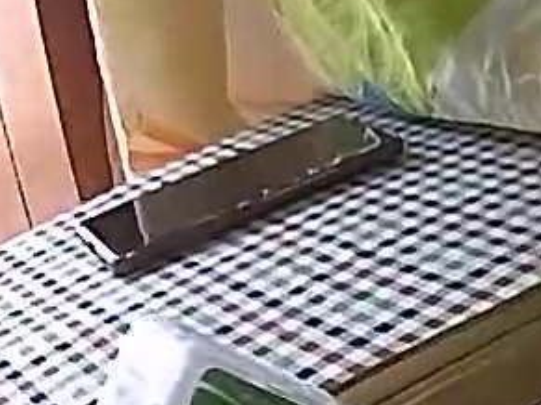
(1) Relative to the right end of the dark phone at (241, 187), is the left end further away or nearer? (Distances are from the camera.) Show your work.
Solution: Ends: left (91, 254); right (394, 126)
Axis, right to left (right, down, forward): (-0.87, 0.35, -0.36)
Result: Nearer
